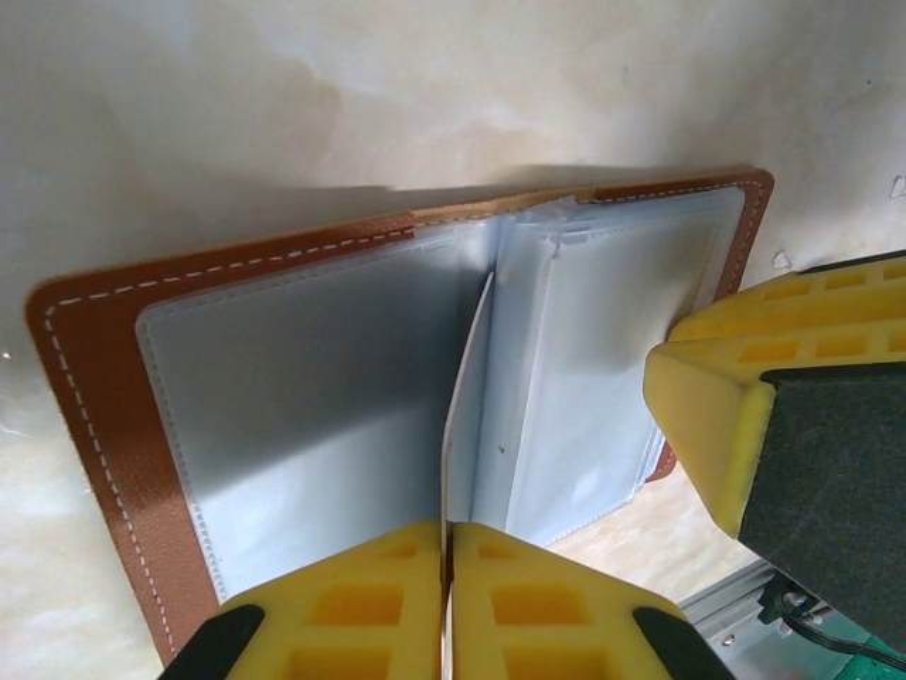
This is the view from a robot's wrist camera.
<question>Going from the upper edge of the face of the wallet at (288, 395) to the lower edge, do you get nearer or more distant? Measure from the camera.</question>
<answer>More distant.</answer>
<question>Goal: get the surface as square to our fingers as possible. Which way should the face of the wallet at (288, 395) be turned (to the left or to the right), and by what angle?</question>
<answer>Turn it to the left by 28°.</answer>
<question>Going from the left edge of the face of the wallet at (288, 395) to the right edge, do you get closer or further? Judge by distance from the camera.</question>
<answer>Further.</answer>
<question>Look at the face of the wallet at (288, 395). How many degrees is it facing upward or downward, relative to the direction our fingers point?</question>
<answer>Downward by 6°.</answer>
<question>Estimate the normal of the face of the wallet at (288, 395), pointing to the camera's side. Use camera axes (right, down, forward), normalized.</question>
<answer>x=0.48, y=0.47, z=-0.74</answer>
